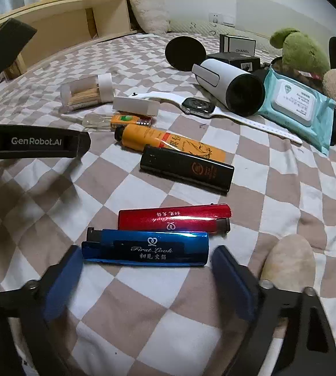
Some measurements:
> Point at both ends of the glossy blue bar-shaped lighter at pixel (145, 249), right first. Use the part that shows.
(208, 250) and (81, 244)
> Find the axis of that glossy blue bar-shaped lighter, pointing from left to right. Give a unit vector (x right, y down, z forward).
x=1.00, y=0.04, z=0.08
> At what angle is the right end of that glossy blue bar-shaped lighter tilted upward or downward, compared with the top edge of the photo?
3 degrees downward
